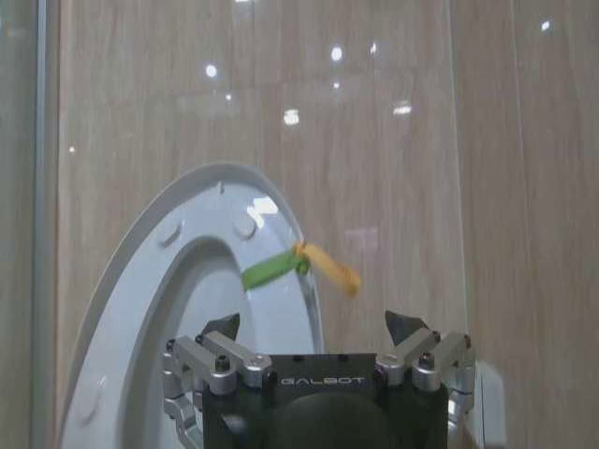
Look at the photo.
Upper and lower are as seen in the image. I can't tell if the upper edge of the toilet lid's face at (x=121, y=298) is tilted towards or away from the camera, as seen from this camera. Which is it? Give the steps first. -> Normal (right, down, forward): (-0.18, -0.43, -0.88)
Result: Away from the camera
